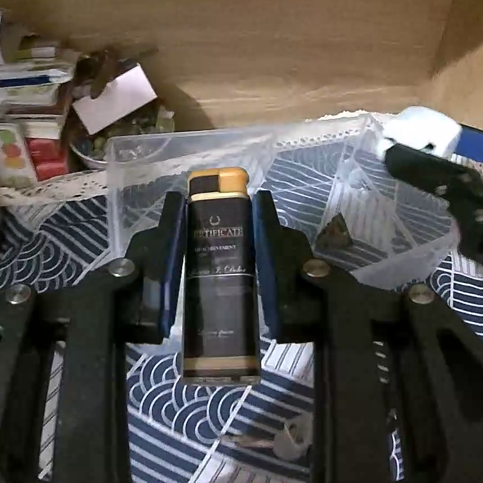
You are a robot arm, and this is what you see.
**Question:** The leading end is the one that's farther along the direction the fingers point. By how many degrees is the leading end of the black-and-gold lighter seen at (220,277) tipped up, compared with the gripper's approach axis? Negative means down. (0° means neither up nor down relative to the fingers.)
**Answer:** 31

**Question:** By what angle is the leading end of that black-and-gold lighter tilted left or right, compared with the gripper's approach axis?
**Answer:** right by 1 deg

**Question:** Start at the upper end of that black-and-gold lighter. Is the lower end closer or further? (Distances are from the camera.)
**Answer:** closer

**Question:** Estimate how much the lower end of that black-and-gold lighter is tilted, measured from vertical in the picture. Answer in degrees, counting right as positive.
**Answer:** 0

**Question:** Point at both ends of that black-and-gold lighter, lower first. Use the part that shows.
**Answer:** (219,385) and (220,167)

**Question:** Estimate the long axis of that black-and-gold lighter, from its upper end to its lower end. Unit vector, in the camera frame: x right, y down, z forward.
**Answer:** x=0.03, y=0.92, z=-0.39

